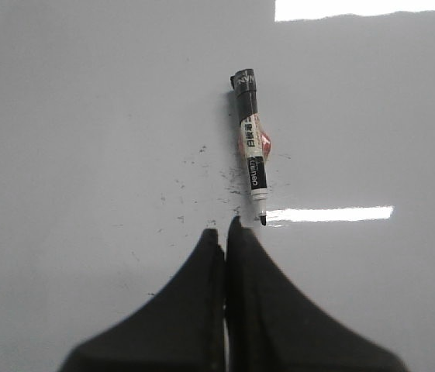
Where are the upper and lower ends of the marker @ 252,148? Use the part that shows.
243,69 and 262,225
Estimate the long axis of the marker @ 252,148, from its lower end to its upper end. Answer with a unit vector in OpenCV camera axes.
[-0.11, -0.99, 0.11]
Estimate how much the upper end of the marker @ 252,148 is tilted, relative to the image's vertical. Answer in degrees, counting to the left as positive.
7
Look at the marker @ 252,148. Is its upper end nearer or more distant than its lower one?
More distant
